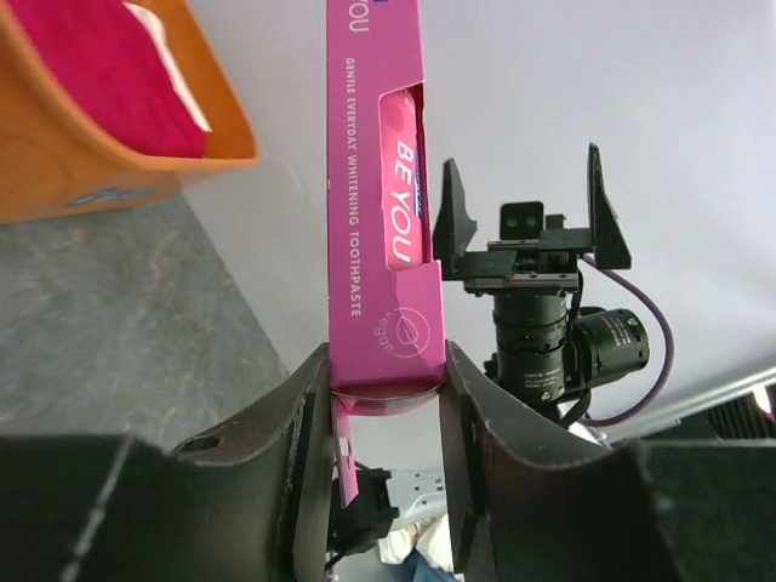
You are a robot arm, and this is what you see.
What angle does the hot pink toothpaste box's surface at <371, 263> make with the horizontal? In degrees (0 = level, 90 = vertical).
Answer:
78 degrees.
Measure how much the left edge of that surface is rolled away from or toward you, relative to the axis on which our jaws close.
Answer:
Away by 3 degrees.
